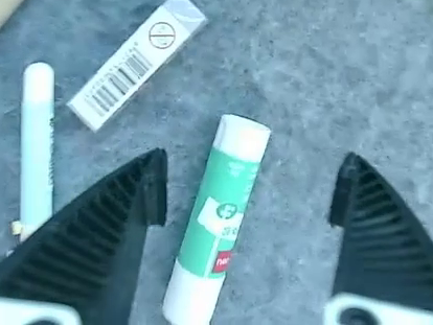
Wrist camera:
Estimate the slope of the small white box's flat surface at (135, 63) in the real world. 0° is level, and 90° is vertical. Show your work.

Normal (right, down, forward): (0.00, 0.20, -0.98)
Up: (0.01, 0.22, -0.98)
Result: 1°

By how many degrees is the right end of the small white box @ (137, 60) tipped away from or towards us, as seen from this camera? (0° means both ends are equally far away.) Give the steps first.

Ends: right (194, 3); left (79, 118)
Axis, left to right (right, down, forward): (0.71, -0.69, -0.14)
Result: towards us by 6°

